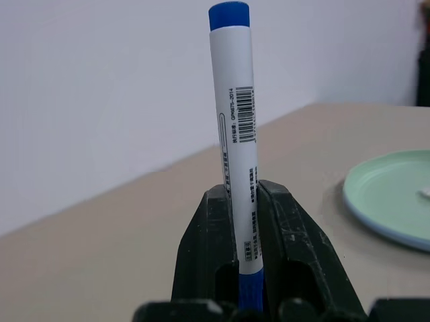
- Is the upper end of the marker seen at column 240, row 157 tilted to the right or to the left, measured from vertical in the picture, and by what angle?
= 5 degrees left
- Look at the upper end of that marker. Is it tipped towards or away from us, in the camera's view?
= towards
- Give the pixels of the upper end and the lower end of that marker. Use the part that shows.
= column 226, row 2 and column 252, row 311
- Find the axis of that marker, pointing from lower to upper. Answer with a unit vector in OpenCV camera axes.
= (-0.10, -0.97, -0.23)
